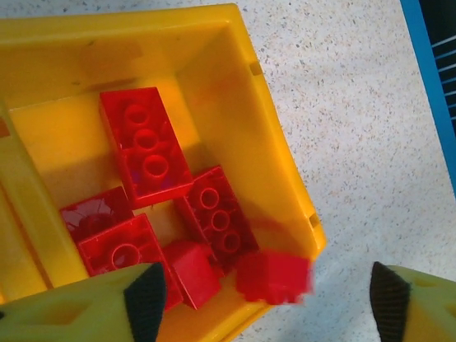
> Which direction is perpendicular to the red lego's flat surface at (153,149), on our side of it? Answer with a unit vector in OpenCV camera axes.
[0.25, -0.38, -0.89]
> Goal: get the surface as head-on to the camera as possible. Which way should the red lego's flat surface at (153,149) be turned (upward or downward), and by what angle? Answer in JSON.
{"turn": "down", "degrees": 26}
